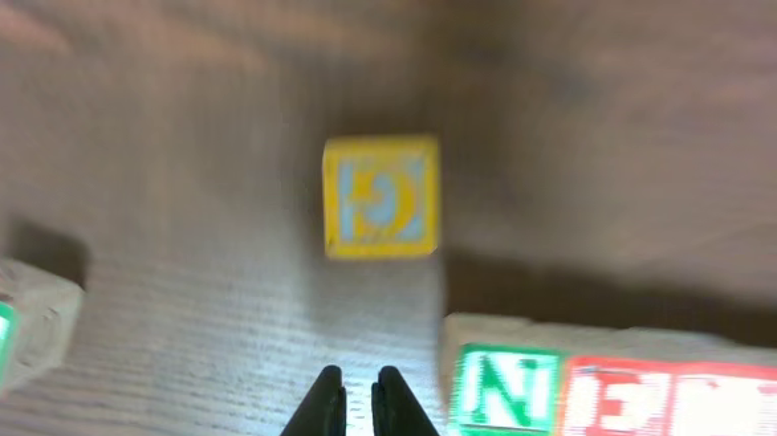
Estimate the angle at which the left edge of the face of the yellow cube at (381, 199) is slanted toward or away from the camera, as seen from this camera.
2° toward.

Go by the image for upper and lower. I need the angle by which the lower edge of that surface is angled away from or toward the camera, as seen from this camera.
0°.

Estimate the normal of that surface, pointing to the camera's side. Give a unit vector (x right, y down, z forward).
(0.05, 0.05, -1.00)

